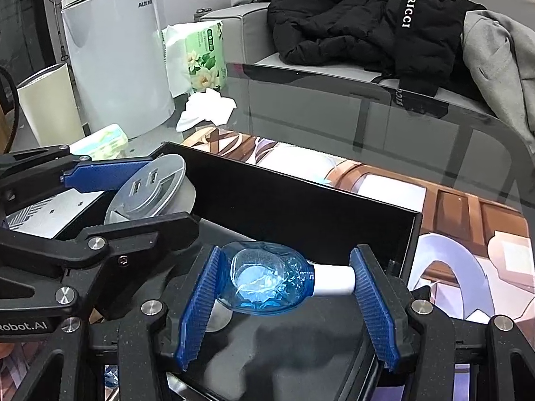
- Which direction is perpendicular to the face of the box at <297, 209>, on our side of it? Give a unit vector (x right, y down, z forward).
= (-0.49, 0.60, -0.63)
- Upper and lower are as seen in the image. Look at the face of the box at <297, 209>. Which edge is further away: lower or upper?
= lower
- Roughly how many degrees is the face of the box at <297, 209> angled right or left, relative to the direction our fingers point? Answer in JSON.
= {"direction": "left", "degrees": 29}
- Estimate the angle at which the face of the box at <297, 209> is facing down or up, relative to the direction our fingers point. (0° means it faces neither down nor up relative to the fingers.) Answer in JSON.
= {"direction": "down", "degrees": 24}
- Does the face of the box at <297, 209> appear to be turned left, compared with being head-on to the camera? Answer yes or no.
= yes
